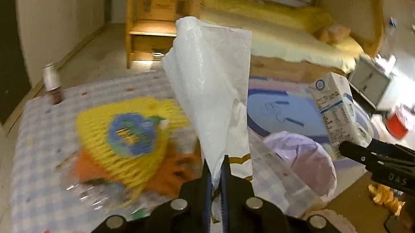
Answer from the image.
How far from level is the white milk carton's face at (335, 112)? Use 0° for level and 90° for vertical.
77 degrees

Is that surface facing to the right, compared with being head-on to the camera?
nope

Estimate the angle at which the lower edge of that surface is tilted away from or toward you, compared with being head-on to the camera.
1 degree away

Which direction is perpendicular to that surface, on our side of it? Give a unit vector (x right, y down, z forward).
[-0.81, 0.03, -0.58]

